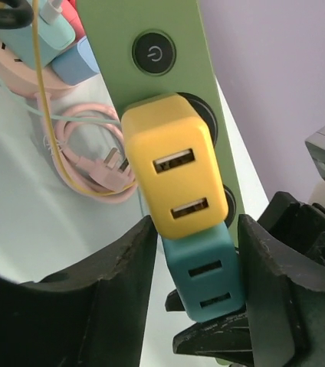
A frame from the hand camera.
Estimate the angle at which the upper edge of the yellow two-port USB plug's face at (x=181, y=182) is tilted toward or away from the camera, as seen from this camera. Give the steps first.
Normal (right, down, forward): (0.09, 0.38, -0.92)
Result: toward by 22°
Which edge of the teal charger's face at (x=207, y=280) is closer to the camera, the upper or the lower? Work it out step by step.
Normal (right, down, forward): (0.07, 0.39, -0.92)
Result: upper
